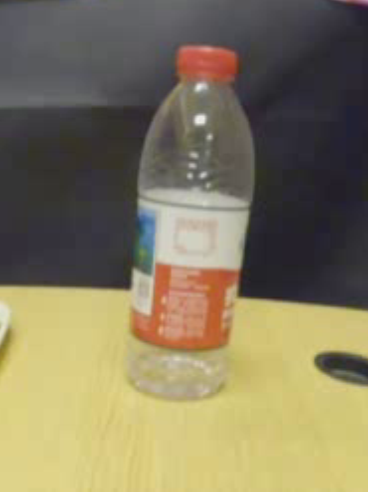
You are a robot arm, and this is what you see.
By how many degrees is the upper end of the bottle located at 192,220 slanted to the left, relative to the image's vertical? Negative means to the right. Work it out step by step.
Ends: upper 212,46; lower 169,398
Result: -7

